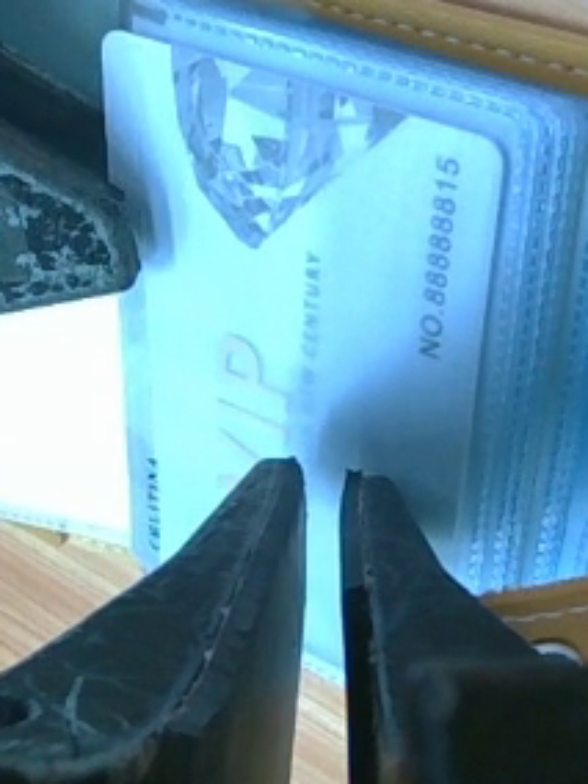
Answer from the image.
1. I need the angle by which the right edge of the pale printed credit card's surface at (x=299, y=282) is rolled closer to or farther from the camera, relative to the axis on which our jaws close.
closer by 29°
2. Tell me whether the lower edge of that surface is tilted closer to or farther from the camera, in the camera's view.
farther
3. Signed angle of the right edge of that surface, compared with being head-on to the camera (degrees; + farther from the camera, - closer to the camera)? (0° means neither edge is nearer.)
-36
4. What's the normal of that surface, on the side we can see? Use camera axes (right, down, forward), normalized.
[-0.55, 0.43, -0.72]
